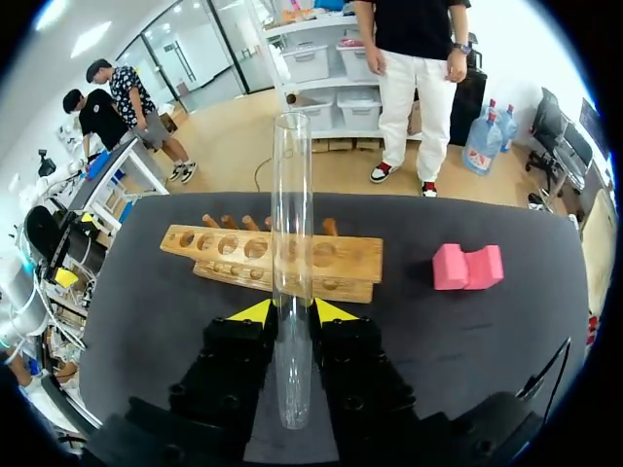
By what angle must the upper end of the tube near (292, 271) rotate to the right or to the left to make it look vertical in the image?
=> turn it 1° to the right
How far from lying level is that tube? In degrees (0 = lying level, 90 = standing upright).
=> 21°
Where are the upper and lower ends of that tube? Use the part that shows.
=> (292, 110) and (295, 429)
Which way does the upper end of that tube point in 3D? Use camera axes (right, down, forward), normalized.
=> x=-0.02, y=-0.99, z=0.16
